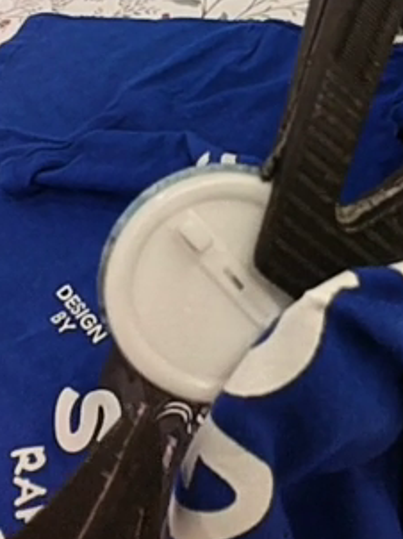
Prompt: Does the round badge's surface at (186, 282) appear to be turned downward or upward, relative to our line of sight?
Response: Downward.

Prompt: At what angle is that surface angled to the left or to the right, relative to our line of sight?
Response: To the right by 4 degrees.

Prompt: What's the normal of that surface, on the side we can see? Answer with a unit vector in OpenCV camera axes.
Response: [0.10, 0.16, -0.98]

